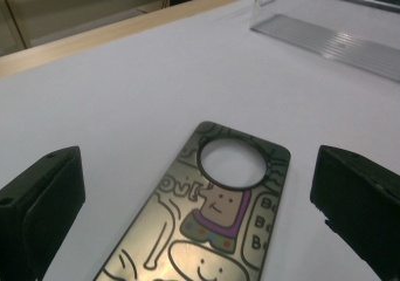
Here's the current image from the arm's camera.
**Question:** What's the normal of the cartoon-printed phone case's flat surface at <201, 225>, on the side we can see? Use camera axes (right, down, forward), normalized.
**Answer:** (0.10, -0.70, -0.71)

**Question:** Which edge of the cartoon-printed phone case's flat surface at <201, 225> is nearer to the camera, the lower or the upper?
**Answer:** the lower edge

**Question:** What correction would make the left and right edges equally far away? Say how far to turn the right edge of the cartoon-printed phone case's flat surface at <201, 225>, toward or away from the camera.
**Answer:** turn it 7 degrees toward the camera

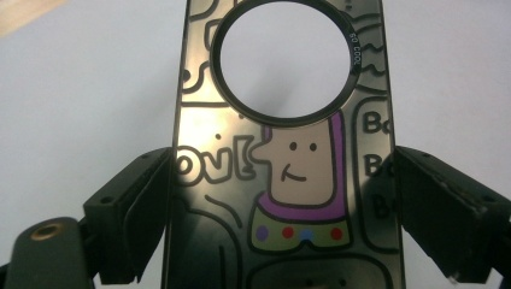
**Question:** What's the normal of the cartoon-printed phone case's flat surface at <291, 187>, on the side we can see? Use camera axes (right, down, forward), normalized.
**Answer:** (0.00, -0.19, -0.98)

